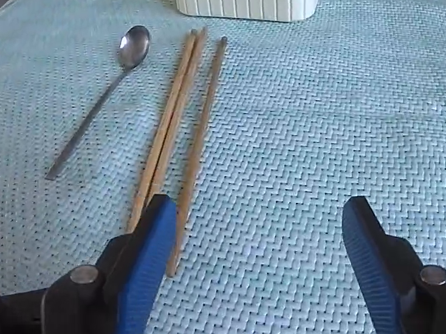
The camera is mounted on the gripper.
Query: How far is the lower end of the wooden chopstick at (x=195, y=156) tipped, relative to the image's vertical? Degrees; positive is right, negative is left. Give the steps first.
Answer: Ends: lower (x=170, y=276); upper (x=224, y=37)
Result: -13
